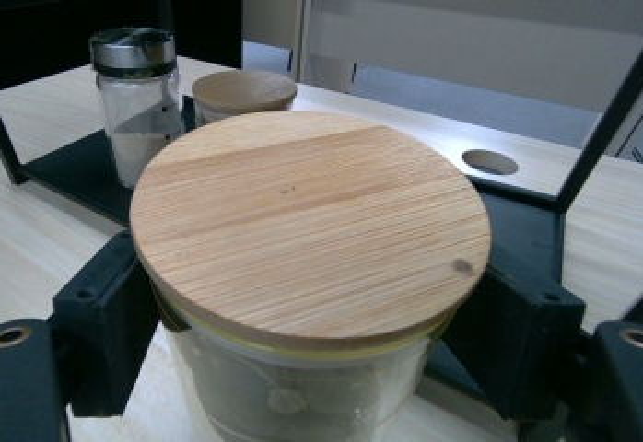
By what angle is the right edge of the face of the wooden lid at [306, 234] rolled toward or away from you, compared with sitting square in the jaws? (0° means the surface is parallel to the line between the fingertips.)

Away by 2°

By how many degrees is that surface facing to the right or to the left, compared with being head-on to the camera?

Right by 10°

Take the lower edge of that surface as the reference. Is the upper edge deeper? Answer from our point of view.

Yes

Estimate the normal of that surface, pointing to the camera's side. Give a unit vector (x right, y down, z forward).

(0.16, -0.70, -0.69)

